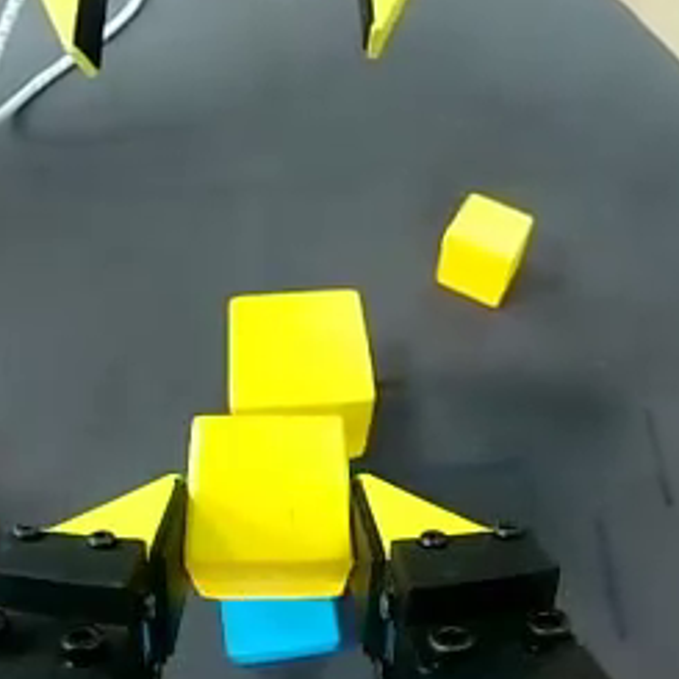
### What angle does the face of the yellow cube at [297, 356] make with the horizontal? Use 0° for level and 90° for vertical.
1°

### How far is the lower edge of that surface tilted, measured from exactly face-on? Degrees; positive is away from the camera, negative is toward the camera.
-32

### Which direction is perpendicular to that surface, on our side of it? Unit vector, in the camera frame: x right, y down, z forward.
(0.02, -0.55, -0.83)

